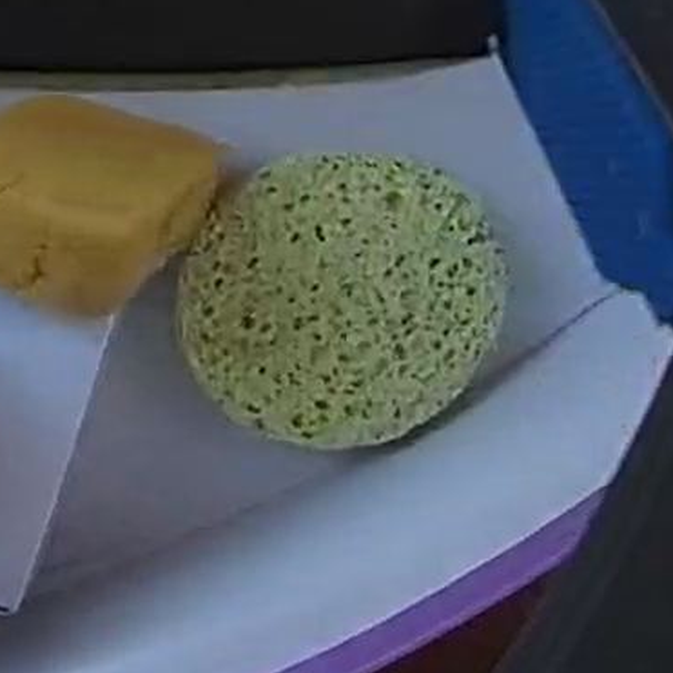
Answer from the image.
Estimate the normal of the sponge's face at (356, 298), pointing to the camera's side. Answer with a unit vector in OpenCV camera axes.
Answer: x=0.12, y=0.12, z=-0.99
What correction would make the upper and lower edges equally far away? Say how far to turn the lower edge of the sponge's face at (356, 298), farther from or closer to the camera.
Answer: Turn it closer to the camera by 5 deg
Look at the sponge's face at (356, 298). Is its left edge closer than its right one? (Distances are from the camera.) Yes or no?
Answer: Yes
